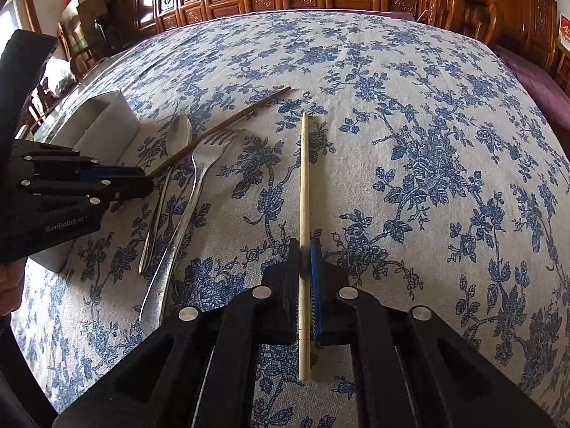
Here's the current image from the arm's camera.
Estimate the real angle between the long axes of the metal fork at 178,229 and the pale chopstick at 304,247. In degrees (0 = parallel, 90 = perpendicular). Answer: 9 degrees
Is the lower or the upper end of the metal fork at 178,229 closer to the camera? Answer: Lower
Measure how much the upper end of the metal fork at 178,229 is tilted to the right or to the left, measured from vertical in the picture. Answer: 19 degrees right
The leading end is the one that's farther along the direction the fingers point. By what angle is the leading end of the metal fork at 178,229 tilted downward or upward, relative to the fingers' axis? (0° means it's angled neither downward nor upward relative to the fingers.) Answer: 44 degrees up
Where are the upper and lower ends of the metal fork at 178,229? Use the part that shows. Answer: 224,125 and 150,337
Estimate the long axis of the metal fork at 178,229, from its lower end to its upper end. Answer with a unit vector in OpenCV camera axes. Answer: x=0.19, y=-0.89, z=0.41
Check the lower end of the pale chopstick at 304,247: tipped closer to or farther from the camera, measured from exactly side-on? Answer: Closer
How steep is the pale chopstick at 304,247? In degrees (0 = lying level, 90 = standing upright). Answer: 1 degree
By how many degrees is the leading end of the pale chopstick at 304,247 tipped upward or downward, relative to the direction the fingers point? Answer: 41 degrees up
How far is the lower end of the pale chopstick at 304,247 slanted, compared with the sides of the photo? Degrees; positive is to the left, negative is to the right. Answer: 0
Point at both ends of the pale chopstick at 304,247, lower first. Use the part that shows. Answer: 304,380 and 304,112
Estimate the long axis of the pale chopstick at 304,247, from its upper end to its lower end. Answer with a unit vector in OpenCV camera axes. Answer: x=-0.04, y=0.88, z=-0.47
